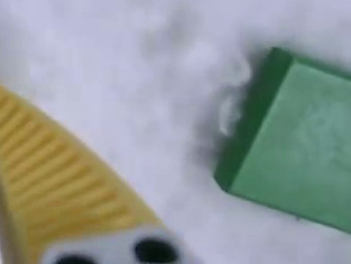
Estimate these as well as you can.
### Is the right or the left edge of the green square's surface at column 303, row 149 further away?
The right edge.

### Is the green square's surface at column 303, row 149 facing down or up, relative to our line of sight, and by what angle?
Down by 27°.

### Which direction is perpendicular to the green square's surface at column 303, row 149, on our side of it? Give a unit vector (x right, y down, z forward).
(0.24, 0.41, -0.88)

